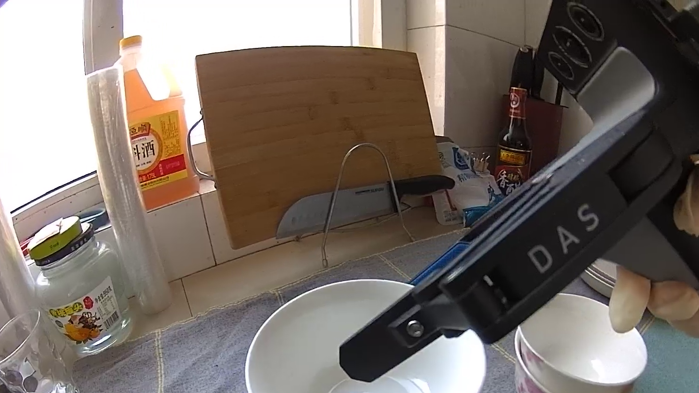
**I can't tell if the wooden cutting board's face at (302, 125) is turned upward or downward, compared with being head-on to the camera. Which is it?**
upward

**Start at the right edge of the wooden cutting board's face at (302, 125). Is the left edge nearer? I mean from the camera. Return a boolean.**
true

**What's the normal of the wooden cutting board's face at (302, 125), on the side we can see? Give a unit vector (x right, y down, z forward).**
x=0.52, y=-0.08, z=-0.85

